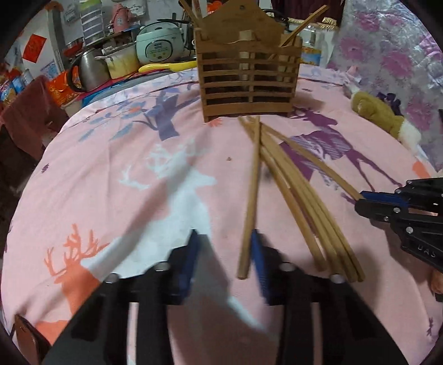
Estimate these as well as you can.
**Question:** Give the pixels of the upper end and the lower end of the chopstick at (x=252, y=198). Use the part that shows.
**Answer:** (x=258, y=116) and (x=241, y=279)

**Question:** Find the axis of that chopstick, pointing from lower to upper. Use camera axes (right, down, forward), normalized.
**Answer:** (0.19, -0.77, 0.61)

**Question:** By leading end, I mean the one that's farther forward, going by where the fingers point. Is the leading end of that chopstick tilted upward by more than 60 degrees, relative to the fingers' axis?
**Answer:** No.

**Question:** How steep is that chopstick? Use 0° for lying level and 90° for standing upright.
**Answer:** 0 degrees.

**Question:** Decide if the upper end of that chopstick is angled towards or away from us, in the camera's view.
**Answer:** Away from us.

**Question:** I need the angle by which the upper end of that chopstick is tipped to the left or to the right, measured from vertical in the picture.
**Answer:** 6 degrees to the right.

